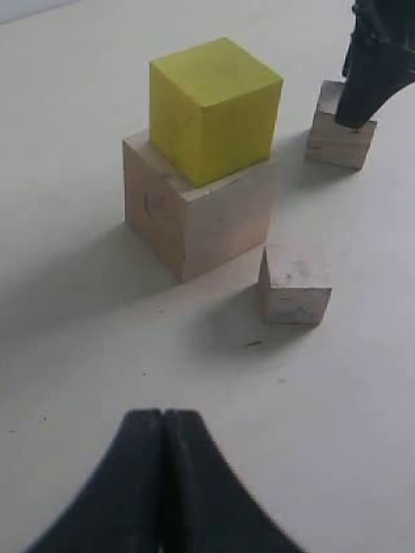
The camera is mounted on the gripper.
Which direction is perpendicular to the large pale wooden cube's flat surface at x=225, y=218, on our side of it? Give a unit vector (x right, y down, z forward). (0.60, 0.63, -0.50)
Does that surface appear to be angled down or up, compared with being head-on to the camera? down
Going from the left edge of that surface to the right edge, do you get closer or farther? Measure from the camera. farther
